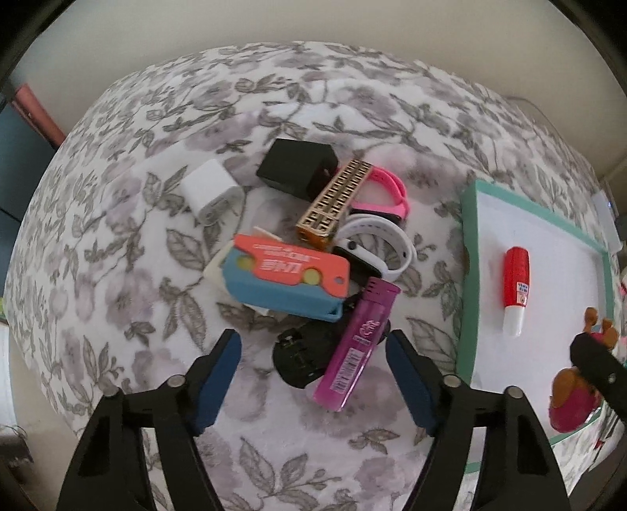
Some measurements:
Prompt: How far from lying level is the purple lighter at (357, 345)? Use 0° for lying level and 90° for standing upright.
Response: 0 deg

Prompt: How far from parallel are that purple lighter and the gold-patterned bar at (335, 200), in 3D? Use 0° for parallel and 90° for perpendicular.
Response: 11 deg

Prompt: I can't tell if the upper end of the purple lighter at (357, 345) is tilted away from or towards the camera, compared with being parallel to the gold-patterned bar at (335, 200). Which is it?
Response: towards

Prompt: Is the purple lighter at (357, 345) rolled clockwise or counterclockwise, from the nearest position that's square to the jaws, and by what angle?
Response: 31 deg clockwise

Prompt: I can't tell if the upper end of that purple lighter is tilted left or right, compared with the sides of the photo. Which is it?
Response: right

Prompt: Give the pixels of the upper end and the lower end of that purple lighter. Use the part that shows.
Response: (387, 281) and (323, 406)

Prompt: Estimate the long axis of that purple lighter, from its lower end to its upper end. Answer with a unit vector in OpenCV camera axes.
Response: [0.46, -0.85, 0.26]

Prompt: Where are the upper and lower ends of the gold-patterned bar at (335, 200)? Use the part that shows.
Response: (363, 158) and (307, 243)

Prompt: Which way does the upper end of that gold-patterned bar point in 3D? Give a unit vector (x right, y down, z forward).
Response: [0.47, -0.77, 0.43]

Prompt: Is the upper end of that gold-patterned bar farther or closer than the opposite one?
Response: farther

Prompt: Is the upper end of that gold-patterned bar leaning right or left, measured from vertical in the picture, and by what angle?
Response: 34 deg right

